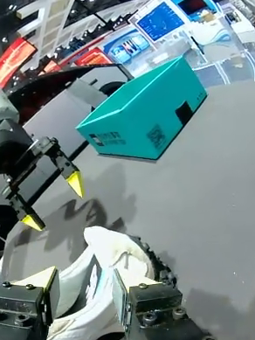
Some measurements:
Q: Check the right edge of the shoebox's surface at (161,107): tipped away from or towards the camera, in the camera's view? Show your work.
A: Normal (right, down, forward): x=0.51, y=0.13, z=-0.85
Result: Away from the camera.
